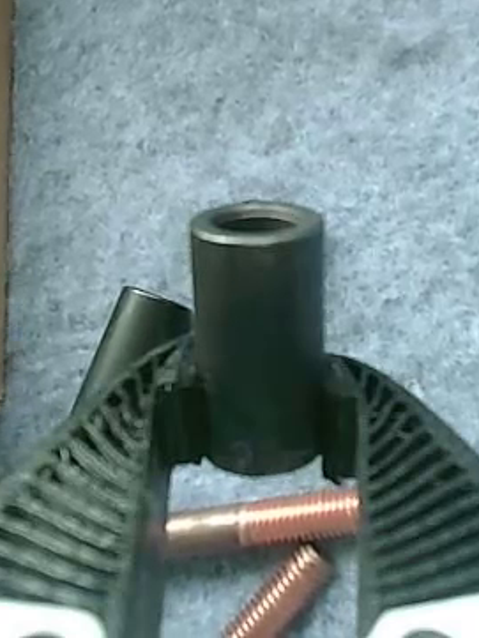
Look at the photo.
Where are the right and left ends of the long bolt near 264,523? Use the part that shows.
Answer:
360,509 and 166,537
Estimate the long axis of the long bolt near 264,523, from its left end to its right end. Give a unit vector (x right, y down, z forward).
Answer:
(0.94, -0.18, -0.30)
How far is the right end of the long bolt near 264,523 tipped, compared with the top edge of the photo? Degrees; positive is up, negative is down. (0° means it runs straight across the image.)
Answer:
8
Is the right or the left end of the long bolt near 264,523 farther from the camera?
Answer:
The left end
